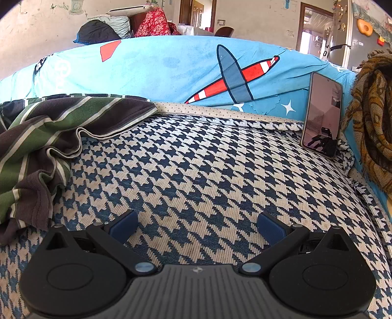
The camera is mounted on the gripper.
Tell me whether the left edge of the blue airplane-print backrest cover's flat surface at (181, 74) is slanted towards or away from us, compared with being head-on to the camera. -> Away
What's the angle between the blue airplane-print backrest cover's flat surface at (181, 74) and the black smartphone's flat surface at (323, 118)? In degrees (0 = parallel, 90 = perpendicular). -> 15 degrees
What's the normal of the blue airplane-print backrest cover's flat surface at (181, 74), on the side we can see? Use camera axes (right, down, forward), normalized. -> x=-0.17, y=0.23, z=-0.96
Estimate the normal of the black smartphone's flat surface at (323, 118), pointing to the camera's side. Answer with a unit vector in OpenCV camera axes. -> x=-0.23, y=-0.03, z=-0.97
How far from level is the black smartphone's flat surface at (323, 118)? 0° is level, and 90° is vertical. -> 55 degrees
